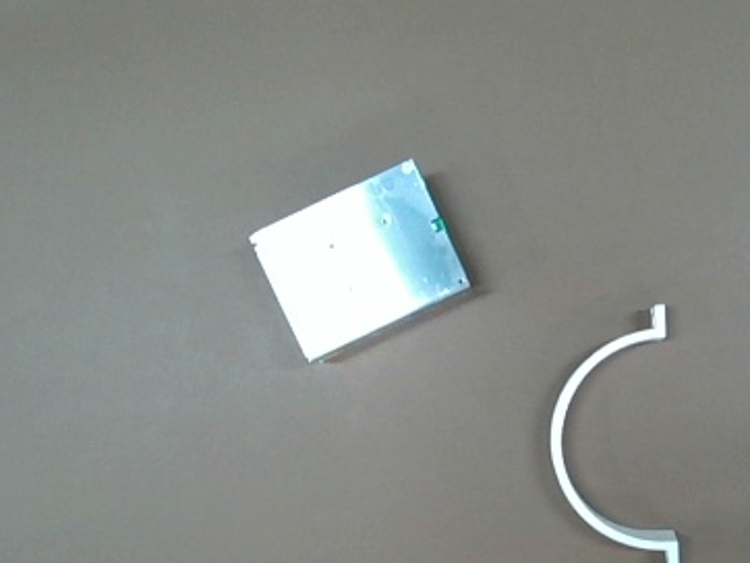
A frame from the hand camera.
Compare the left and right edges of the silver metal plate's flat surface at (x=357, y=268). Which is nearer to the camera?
The right edge
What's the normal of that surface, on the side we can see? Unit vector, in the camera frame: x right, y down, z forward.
[-0.17, -0.10, -0.98]
